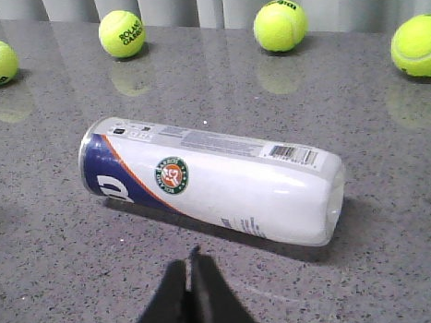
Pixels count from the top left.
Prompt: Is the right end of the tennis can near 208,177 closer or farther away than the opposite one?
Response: closer

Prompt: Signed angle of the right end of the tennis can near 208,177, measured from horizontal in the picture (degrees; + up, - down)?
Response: -12

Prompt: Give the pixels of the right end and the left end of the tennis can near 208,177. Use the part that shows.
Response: 341,205 and 79,150

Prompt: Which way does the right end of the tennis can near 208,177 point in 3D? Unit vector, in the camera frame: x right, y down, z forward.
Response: [0.91, 0.17, -0.38]

